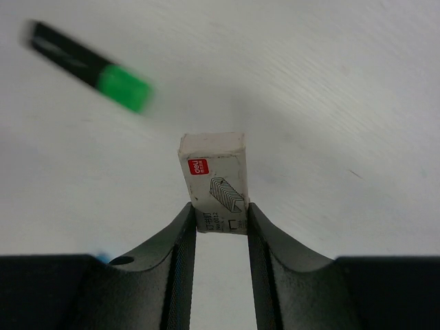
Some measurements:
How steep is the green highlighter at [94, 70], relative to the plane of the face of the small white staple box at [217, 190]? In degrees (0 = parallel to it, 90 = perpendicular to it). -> 13°
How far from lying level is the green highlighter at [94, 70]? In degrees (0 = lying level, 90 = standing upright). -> 4°
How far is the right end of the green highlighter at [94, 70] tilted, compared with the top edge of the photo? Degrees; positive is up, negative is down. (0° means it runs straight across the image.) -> -31
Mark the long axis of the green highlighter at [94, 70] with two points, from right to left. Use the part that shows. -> [147, 102] and [27, 29]
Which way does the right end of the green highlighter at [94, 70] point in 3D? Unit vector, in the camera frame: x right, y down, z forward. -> [0.86, 0.52, 0.00]
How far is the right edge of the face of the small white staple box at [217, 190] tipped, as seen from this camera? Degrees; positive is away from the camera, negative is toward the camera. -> -7
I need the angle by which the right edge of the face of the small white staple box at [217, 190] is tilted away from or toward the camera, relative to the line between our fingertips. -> 4° toward the camera
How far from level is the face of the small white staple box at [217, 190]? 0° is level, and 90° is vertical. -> 17°
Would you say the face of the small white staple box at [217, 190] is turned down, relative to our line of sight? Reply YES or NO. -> YES
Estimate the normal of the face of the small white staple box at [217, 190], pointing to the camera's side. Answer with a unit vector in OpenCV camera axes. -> [-0.09, 0.57, -0.81]
